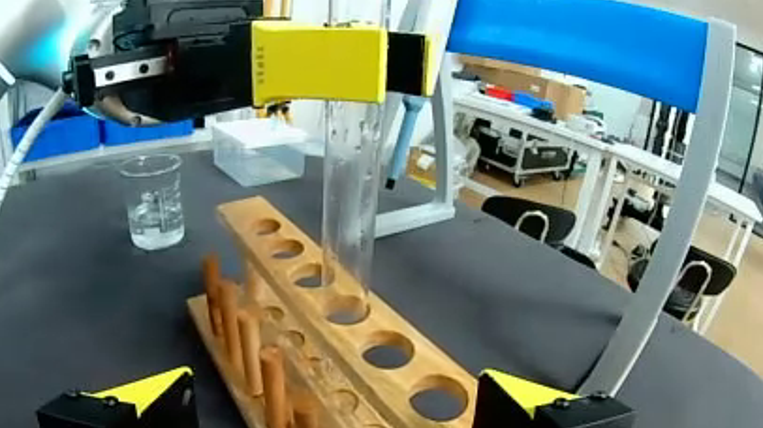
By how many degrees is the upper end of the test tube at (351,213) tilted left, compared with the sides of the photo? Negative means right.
-3

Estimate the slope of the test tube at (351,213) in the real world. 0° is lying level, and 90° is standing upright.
87 degrees

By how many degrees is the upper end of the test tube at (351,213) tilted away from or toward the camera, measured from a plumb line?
2 degrees toward the camera

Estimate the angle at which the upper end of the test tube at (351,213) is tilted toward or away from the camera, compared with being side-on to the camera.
28 degrees toward the camera

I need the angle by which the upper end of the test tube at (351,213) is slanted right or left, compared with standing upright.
2 degrees left

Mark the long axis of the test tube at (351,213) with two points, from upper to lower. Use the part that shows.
(357,102) and (344,324)

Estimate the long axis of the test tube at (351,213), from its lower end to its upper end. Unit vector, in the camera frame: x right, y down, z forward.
(0.09, -0.90, -0.42)

